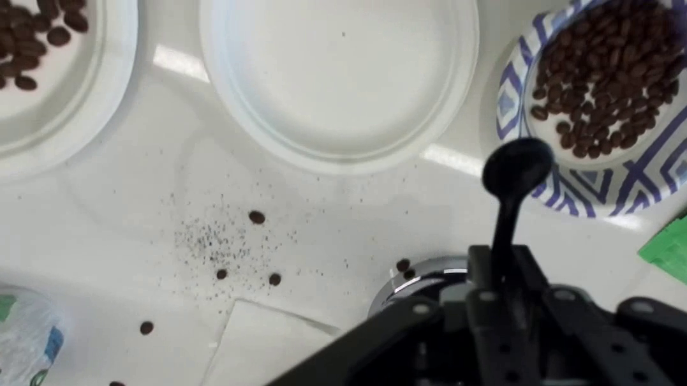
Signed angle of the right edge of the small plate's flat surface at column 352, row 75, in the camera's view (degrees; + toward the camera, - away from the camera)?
0
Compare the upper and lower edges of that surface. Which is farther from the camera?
lower
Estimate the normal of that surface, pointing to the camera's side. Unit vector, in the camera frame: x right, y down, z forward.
[-0.01, 0.39, -0.92]
